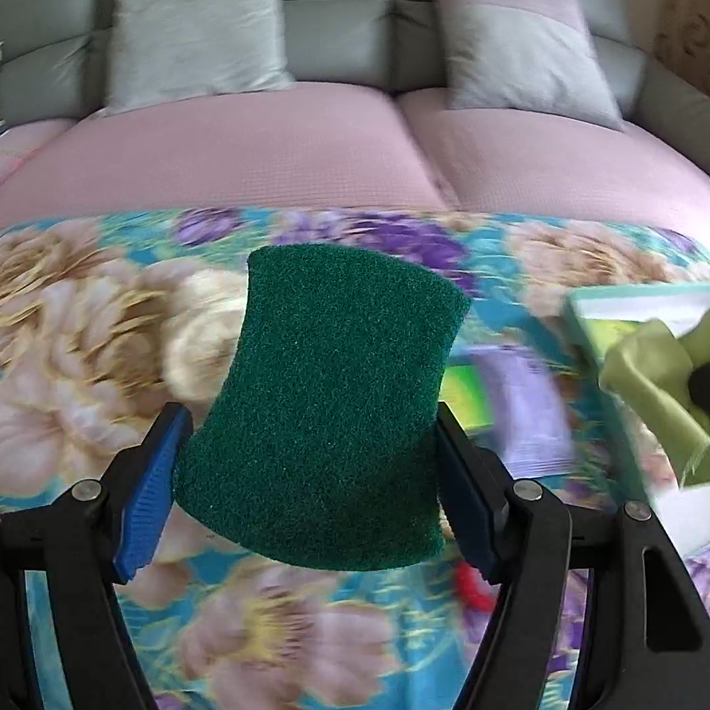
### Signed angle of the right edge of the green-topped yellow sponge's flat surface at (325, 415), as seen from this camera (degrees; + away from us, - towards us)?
4

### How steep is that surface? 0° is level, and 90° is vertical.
13°

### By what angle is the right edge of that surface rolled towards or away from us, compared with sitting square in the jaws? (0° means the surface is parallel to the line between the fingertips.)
0°

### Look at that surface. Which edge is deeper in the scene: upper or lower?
The upper edge

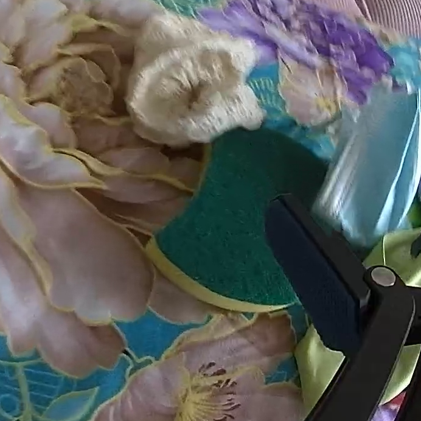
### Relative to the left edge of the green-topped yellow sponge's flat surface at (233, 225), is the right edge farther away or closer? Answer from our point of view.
Farther away

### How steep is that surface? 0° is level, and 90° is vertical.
3°

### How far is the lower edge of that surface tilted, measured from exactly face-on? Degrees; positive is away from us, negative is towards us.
-20

